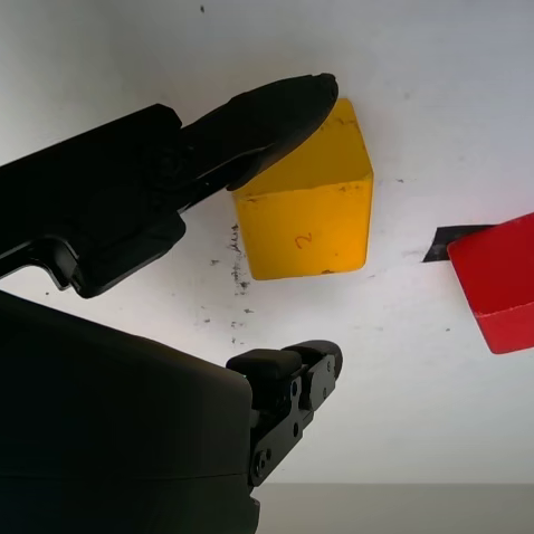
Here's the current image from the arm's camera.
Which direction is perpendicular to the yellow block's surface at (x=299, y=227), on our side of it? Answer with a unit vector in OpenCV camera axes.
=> [0.06, 0.75, -0.65]
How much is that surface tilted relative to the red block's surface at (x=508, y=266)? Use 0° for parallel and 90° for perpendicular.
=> 89 degrees.
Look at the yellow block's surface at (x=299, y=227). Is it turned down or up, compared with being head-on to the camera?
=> Down.
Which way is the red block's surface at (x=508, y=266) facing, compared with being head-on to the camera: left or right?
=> Left.
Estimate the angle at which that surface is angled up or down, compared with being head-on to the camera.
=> 32 degrees up.
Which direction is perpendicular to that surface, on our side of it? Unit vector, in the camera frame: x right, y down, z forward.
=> [-0.49, -0.53, -0.69]
